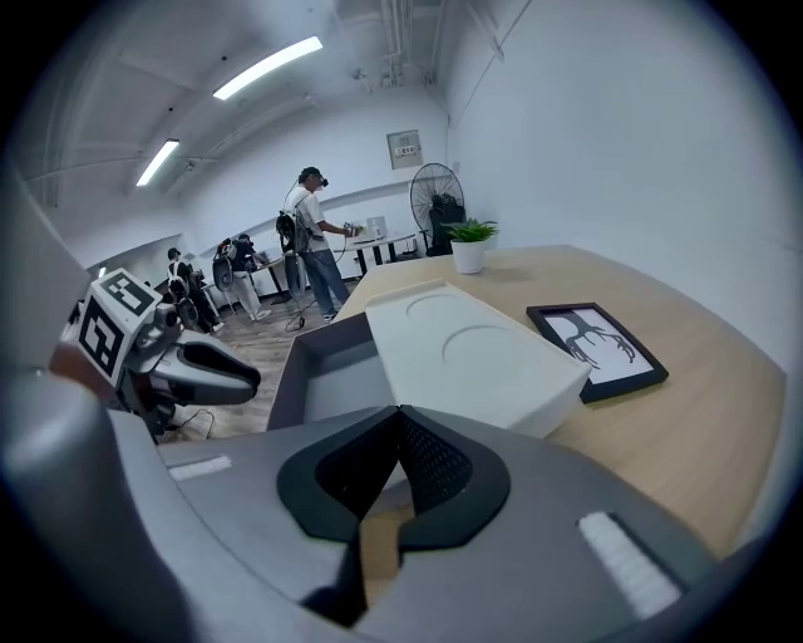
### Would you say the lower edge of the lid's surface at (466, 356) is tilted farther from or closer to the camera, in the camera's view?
Closer to the camera

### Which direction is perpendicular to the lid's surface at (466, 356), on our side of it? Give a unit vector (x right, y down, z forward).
x=-0.20, y=-0.84, z=-0.50

